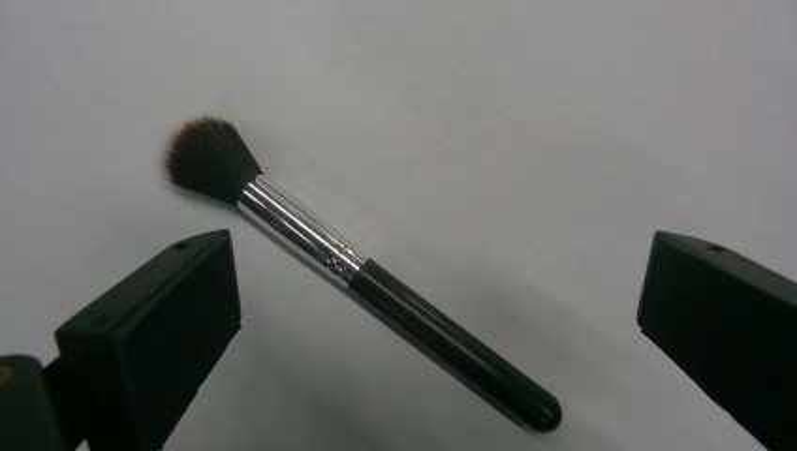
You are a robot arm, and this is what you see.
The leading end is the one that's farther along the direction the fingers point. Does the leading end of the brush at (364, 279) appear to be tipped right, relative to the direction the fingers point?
nope
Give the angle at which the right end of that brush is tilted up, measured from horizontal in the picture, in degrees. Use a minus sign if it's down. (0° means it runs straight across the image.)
-38
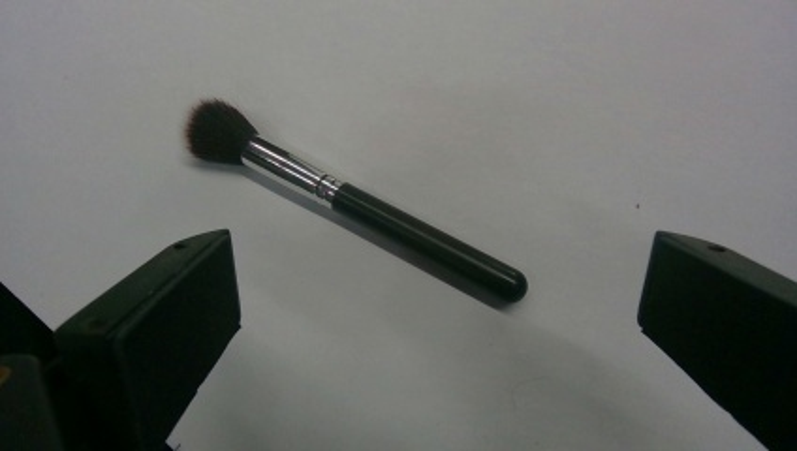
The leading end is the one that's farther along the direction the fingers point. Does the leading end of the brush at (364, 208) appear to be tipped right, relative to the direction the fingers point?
nope
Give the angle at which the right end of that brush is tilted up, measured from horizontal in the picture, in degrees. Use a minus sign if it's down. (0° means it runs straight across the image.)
-27
